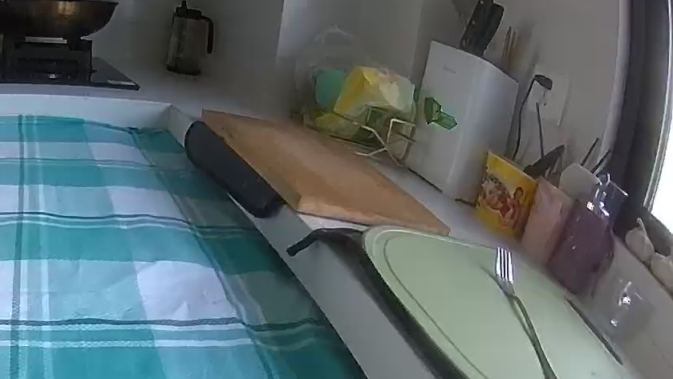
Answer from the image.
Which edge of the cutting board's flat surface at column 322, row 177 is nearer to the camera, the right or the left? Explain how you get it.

Normal (right, down, forward): [0.32, -0.91, -0.26]
Result: left

